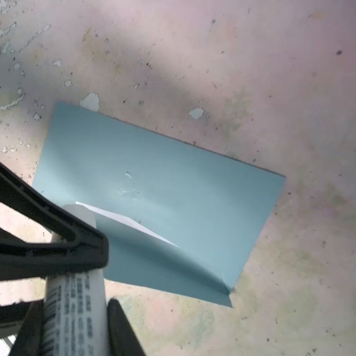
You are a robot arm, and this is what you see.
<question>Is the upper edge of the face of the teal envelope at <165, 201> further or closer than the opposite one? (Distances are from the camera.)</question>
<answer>Closer.</answer>
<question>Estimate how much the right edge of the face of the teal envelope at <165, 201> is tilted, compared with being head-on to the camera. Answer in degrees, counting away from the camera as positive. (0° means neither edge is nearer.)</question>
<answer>5</answer>
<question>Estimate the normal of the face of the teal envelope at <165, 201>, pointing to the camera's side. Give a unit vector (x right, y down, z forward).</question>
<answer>[0.14, 0.09, -0.99]</answer>
